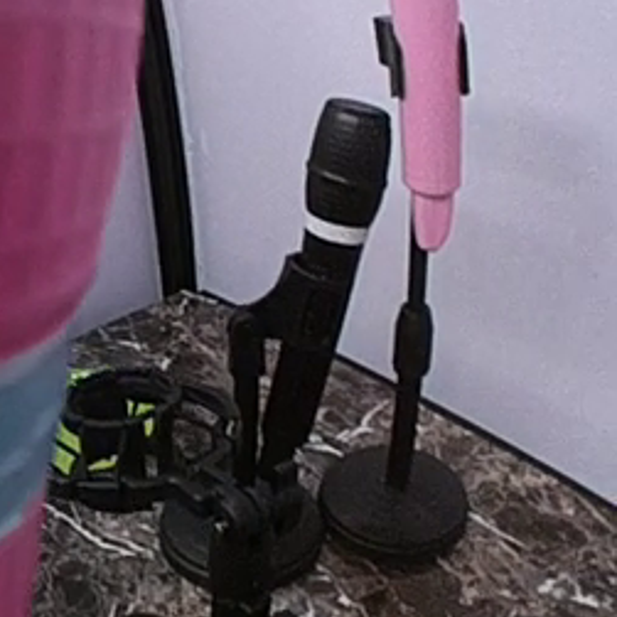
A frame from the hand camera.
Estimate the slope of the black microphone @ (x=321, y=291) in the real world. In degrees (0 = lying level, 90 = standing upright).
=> 77°
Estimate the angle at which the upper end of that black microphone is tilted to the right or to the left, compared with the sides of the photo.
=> right by 14°
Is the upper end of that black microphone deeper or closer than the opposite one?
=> closer
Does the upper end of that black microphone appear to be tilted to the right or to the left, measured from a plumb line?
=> right
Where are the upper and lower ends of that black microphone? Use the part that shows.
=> (x=359, y=101) and (x=268, y=476)
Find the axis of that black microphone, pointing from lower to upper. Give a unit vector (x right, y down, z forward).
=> x=0.24, y=-0.88, z=-0.41
